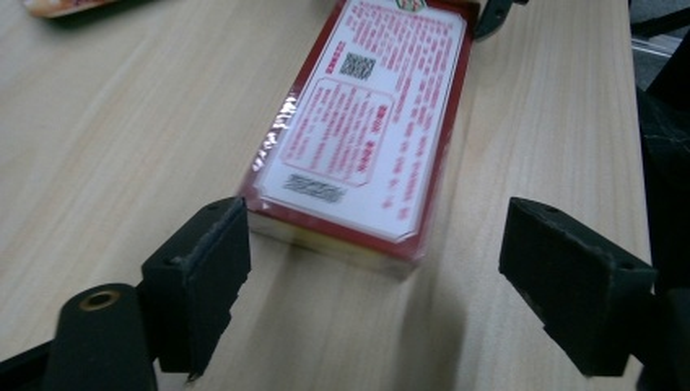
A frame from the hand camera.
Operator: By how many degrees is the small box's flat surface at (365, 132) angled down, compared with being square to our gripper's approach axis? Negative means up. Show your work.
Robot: Normal (right, down, forward): [0.04, -0.41, -0.91]
Fingers: [0.00, -0.32, 0.95]
Result: -42
